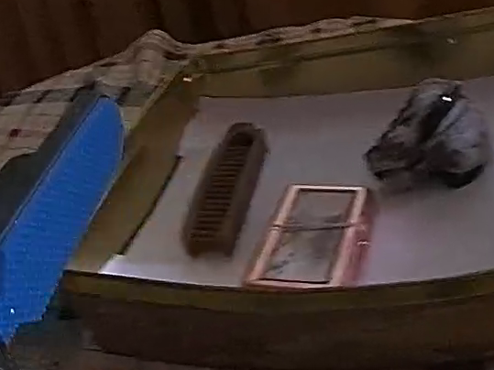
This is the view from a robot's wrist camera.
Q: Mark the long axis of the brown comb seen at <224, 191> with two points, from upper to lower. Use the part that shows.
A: <249, 124> and <200, 258>
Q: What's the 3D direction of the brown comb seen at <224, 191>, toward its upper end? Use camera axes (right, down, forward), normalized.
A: (0.21, -0.65, 0.73)
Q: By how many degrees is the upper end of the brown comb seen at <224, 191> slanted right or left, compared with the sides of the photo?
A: 20 deg right.
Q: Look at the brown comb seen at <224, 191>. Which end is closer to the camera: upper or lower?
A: Lower.
